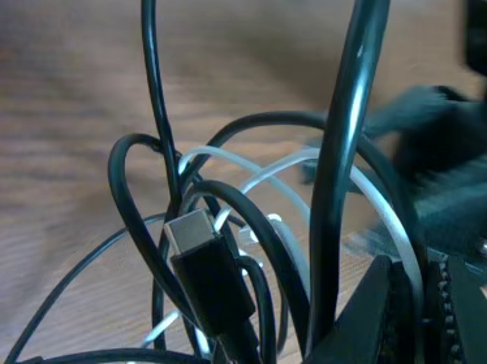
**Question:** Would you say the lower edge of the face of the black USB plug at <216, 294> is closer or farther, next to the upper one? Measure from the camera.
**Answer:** farther

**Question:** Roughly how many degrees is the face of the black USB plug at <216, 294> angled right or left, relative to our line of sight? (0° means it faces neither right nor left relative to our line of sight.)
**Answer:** 8 degrees right

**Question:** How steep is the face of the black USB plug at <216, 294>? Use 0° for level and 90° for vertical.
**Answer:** 32 degrees

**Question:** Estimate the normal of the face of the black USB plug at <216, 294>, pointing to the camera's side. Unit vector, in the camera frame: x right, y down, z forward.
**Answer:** x=0.14, y=0.23, z=-0.96

